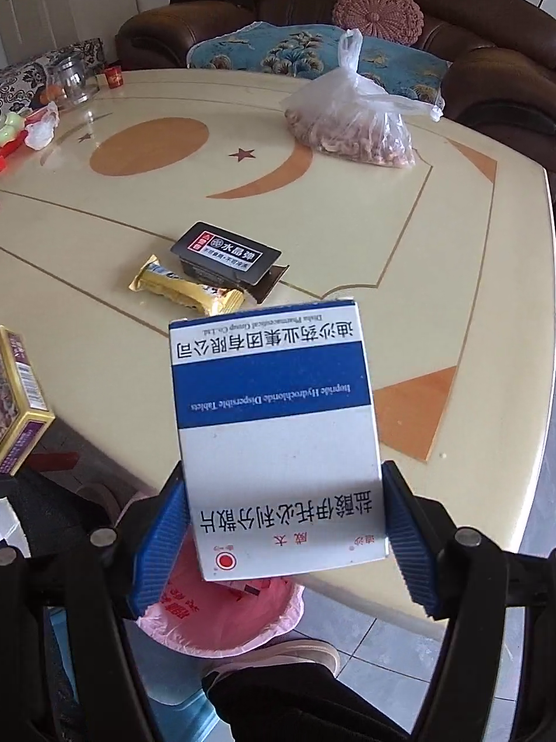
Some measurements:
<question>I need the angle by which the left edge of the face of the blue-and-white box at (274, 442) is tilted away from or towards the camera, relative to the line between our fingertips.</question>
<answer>1° towards</answer>
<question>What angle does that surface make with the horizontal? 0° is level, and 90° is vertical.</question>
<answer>16°</answer>
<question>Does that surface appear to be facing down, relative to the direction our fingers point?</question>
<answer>no</answer>
